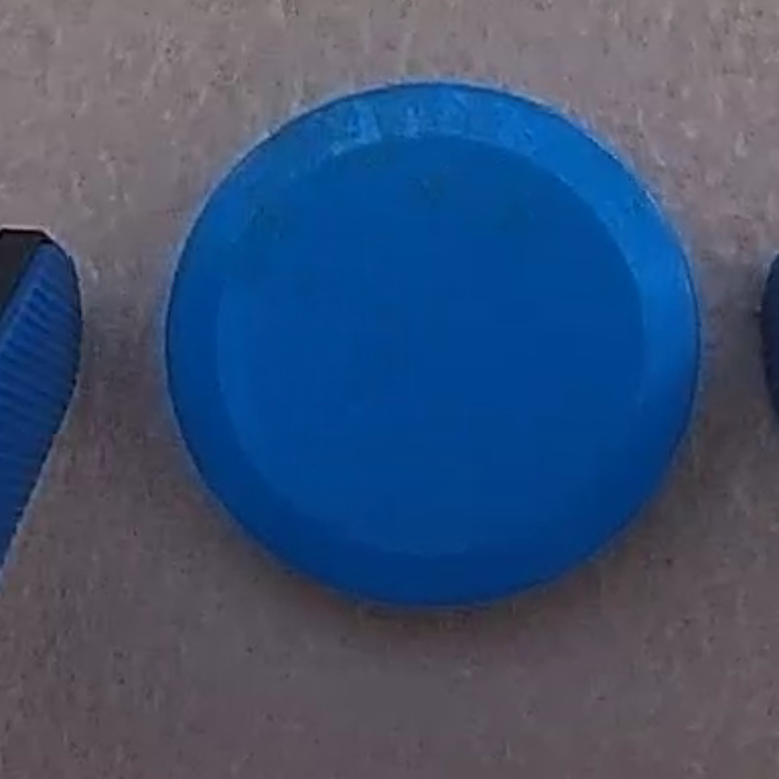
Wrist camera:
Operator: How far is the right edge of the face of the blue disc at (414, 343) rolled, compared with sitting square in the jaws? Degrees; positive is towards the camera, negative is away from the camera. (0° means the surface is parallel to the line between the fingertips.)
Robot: 3
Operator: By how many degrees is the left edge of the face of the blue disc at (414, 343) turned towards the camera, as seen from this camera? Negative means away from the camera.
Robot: -3
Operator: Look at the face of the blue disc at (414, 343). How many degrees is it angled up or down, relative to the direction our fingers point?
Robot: up by 30 degrees
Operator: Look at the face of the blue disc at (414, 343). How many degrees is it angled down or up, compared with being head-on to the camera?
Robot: down by 4 degrees
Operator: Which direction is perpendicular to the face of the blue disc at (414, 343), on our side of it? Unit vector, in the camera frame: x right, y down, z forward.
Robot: [-0.07, 0.11, -0.99]
